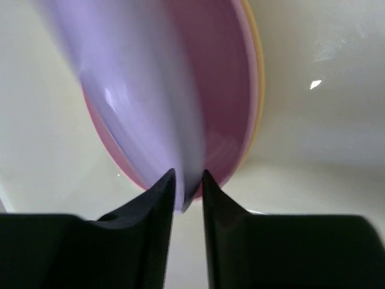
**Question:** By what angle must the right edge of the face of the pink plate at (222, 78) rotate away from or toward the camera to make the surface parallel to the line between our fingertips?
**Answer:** turn it 18 degrees away from the camera

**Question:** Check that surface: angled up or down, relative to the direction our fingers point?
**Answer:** up

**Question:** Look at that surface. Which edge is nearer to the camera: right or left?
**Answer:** right

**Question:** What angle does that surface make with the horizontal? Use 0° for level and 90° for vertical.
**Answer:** 20 degrees

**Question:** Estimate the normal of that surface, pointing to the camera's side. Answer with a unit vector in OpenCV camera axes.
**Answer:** [-0.33, 0.38, -0.86]

